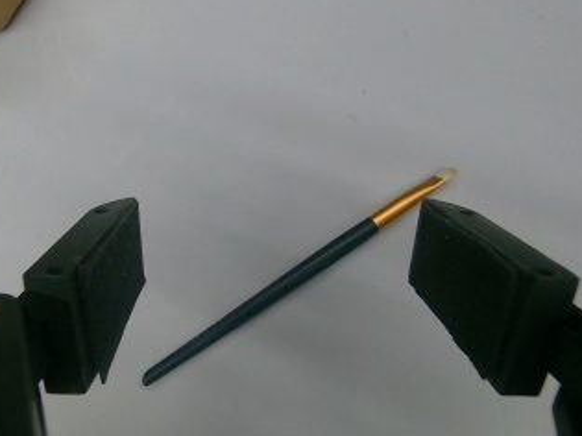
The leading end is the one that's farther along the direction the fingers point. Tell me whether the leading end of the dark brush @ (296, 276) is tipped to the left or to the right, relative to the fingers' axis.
To the right
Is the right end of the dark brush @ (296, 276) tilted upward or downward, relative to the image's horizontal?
Upward
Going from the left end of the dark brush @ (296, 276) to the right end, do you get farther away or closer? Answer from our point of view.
Farther away
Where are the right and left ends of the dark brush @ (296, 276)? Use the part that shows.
(452, 169) and (142, 382)
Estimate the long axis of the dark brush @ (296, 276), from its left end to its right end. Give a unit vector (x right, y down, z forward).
(0.81, -0.55, 0.19)
